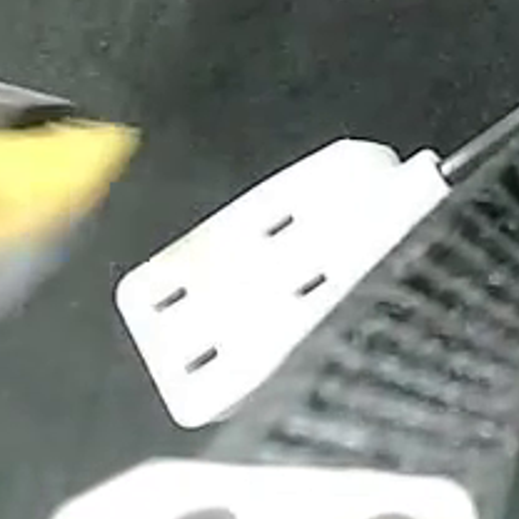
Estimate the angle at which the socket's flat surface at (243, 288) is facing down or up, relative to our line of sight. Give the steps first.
Normal (right, down, forward): (-0.57, -0.07, -0.82)
Result: Up by 3°
